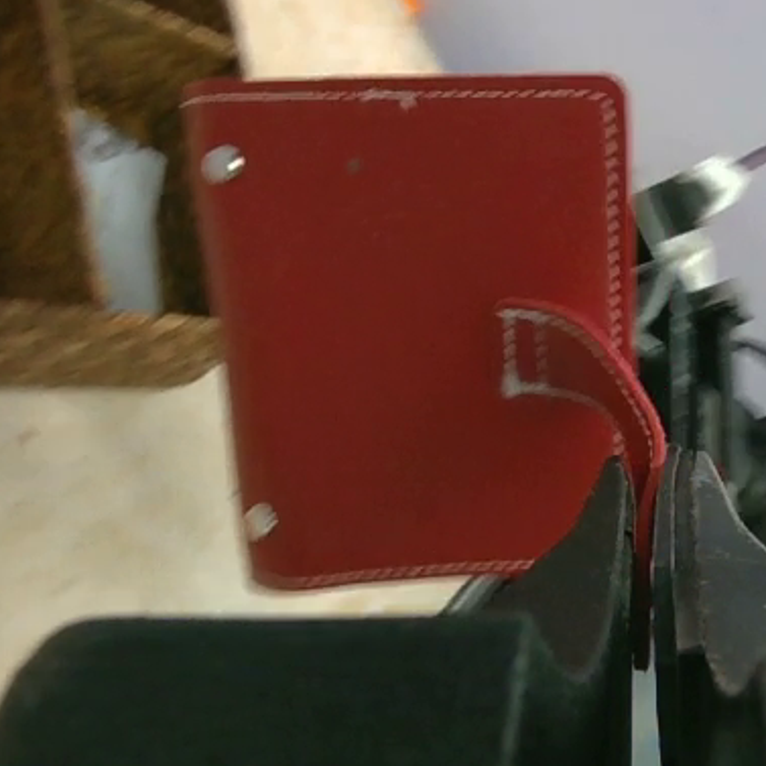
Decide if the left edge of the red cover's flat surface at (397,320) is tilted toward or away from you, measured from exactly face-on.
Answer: away
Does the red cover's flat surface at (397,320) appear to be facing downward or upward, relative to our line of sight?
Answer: down
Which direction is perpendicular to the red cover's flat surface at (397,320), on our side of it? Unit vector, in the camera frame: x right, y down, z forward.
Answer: (-0.21, 0.28, -0.94)
